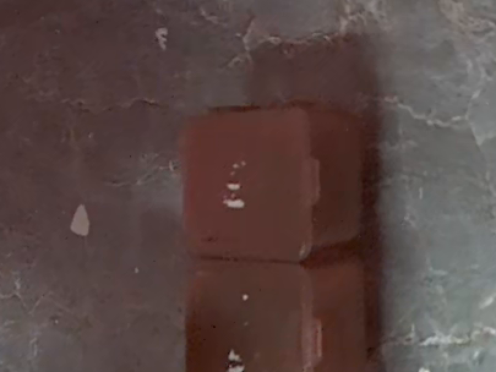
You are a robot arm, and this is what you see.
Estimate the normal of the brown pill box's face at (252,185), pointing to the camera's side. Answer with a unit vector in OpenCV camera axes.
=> (-0.76, 0.04, -0.65)
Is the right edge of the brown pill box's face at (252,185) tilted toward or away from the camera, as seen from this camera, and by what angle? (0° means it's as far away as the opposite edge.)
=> 49 degrees toward.
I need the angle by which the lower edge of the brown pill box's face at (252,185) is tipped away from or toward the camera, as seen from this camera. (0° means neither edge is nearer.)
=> 4 degrees away.
